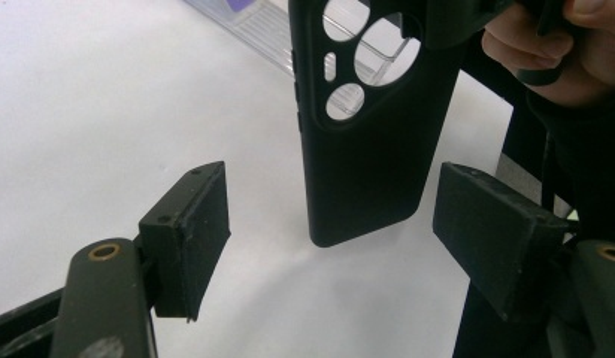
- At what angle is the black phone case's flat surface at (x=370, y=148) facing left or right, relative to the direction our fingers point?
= 22° right
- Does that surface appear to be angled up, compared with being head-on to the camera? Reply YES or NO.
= NO
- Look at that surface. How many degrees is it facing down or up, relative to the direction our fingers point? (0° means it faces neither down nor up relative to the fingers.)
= 28° down
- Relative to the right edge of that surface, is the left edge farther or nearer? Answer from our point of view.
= Nearer
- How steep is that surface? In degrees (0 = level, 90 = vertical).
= 73°
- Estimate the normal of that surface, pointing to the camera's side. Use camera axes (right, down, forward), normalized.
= x=0.35, y=0.67, z=-0.65
